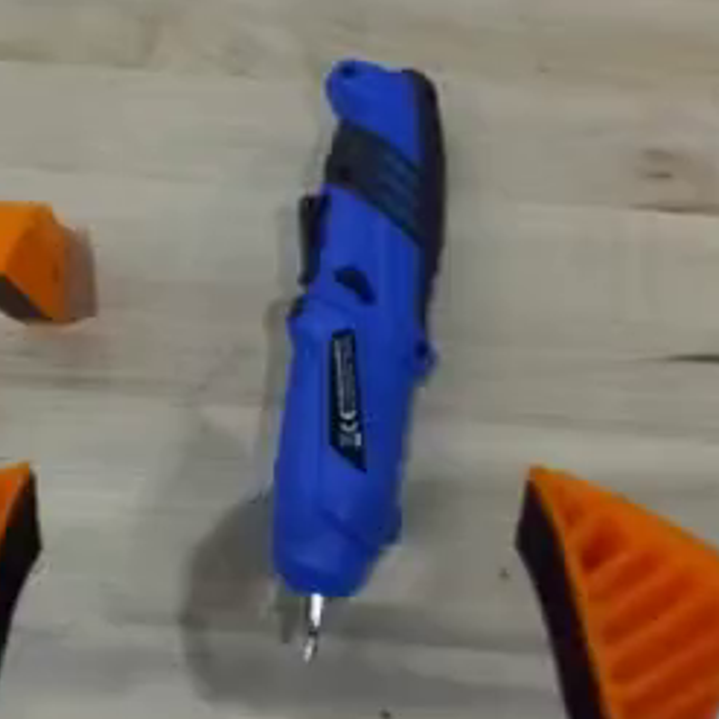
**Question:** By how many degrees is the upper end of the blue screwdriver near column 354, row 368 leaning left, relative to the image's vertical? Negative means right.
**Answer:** -9

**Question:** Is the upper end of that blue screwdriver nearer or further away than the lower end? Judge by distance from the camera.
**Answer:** Further away

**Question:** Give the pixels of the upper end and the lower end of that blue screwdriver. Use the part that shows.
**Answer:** column 401, row 66 and column 308, row 659

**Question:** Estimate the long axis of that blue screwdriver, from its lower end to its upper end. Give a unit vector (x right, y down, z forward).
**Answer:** [0.15, -0.97, 0.20]

